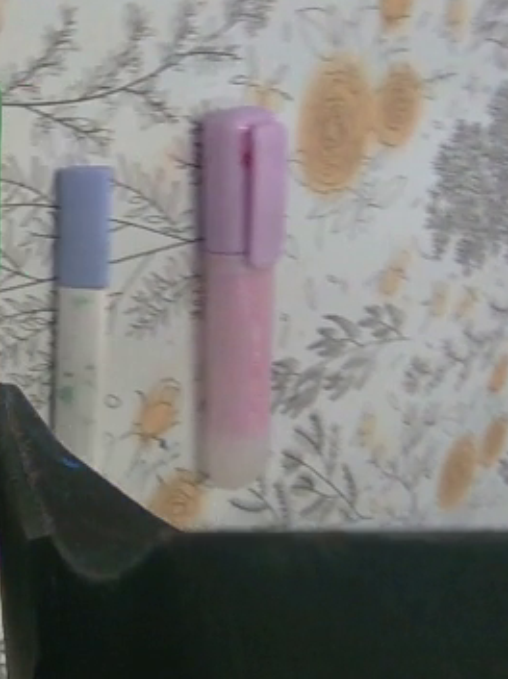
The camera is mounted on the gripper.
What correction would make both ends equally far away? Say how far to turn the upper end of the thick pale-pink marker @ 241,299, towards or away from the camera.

Turn it 20° away from the camera

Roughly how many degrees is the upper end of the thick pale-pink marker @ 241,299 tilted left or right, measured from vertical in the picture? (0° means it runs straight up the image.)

1° right

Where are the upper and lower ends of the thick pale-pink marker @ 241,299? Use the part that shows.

245,109 and 235,488

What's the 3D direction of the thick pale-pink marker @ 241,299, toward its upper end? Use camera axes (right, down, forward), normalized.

[0.03, -0.93, -0.37]

